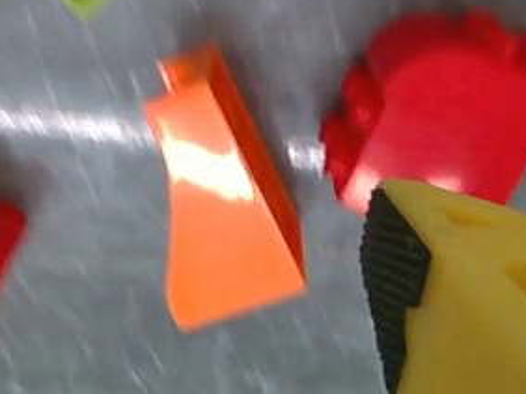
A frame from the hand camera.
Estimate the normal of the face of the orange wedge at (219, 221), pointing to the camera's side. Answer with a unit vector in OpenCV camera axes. [-0.02, 0.50, -0.87]
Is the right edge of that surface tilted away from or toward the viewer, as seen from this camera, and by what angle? 5 degrees toward.
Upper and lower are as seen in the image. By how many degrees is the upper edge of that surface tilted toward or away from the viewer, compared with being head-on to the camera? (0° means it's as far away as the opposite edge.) 32 degrees toward.
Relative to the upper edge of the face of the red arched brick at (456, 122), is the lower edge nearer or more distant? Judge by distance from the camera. More distant.
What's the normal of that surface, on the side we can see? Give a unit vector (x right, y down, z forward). [-0.02, 0.50, -0.87]
